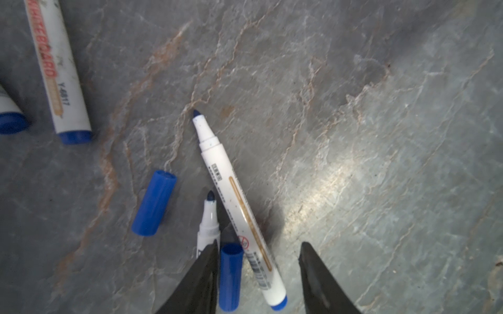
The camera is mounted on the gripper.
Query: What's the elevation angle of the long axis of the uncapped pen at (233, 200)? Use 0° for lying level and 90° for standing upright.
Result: 1 degree
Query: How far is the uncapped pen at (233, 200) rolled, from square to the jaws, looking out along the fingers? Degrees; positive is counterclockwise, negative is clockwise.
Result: 26
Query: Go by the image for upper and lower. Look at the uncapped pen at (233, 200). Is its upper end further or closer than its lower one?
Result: closer
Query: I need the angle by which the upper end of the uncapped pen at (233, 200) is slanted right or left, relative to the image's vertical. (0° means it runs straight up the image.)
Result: left by 24 degrees
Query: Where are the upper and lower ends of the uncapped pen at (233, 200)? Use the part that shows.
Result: (193, 110) and (282, 309)
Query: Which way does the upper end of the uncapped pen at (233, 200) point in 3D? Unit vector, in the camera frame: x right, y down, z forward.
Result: [-0.42, -0.91, -0.07]
